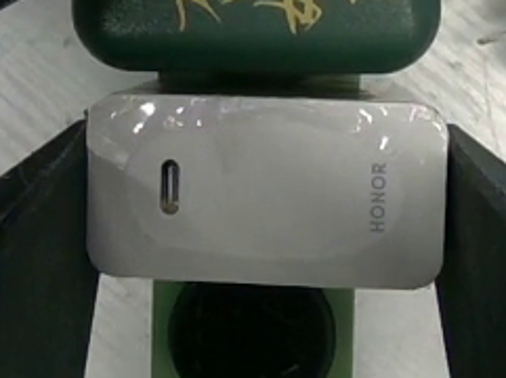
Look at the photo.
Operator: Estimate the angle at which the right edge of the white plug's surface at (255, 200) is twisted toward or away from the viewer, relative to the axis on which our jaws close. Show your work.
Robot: Normal (right, down, forward): (-0.12, 0.19, -0.97)
Line between the fingertips: (1.00, 0.00, -0.03)
Result: 5° toward the viewer
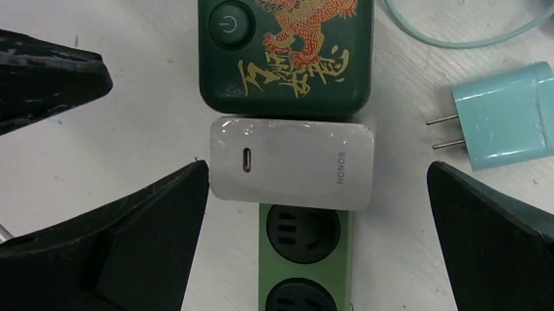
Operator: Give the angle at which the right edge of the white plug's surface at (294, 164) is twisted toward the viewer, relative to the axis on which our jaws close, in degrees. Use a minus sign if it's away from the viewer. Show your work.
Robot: Normal (right, down, forward): (-0.26, 0.19, -0.95)
Line between the fingertips: (0.99, 0.01, -0.11)
Result: 9
